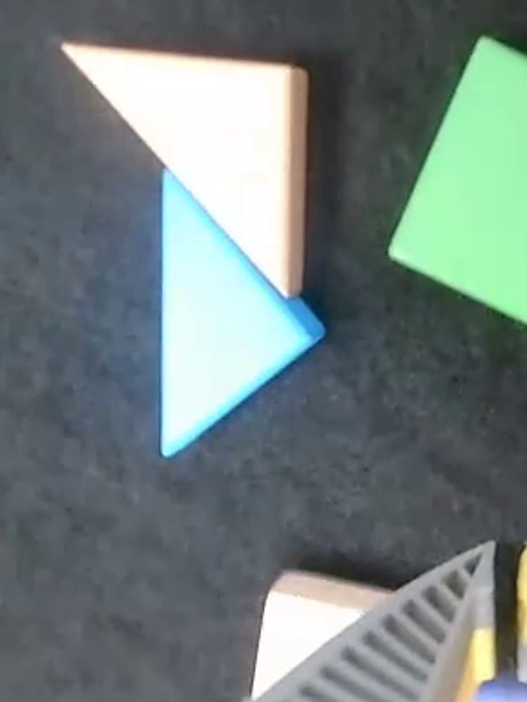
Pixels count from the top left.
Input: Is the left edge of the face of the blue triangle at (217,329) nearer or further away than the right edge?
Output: further away
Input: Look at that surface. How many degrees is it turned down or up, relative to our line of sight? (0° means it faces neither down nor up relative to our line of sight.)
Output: down by 24 degrees
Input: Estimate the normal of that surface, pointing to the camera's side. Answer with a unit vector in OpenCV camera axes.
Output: (-0.37, 0.39, -0.84)
